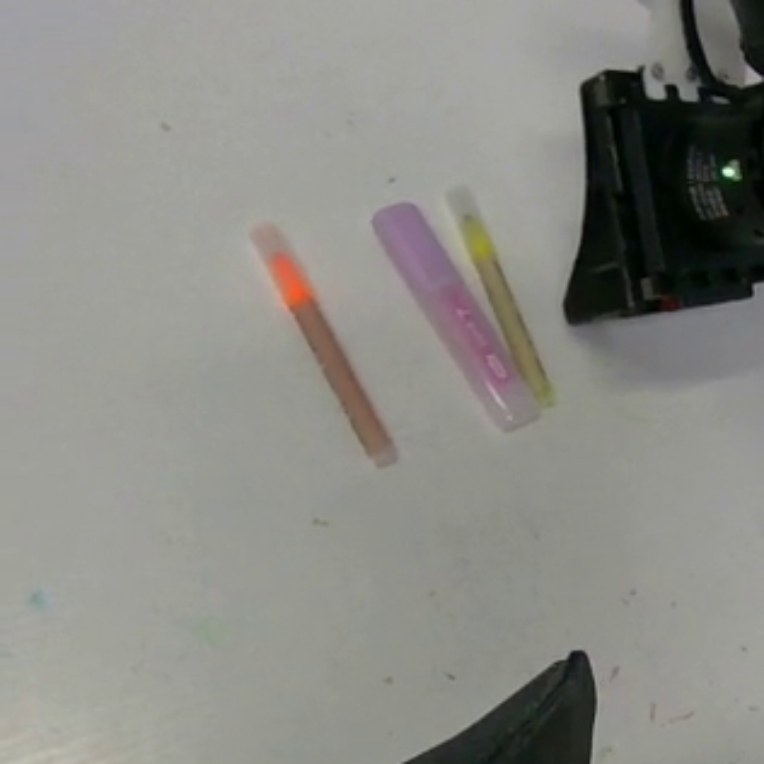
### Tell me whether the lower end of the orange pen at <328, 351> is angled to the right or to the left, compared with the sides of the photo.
right

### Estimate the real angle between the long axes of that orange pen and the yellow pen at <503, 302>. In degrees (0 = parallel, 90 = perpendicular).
7°

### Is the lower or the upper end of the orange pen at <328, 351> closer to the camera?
lower

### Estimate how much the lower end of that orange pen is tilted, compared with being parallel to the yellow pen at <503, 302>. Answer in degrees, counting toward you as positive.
-4

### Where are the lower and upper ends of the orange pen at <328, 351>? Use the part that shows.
<389, 464> and <261, 226>

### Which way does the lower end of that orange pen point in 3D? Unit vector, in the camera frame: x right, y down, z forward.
x=0.41, y=0.84, z=-0.35

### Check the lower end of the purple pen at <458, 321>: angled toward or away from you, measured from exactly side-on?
toward

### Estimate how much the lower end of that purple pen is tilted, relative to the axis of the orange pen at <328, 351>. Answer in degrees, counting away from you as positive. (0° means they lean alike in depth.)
5

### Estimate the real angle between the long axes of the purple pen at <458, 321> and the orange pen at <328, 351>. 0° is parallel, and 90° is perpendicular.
6°

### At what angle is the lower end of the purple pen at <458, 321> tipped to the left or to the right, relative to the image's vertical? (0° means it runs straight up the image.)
right by 32°

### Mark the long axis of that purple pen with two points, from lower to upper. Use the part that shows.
<523, 426> and <388, 207>

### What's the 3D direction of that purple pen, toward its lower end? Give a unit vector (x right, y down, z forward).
x=0.48, y=0.83, z=-0.27

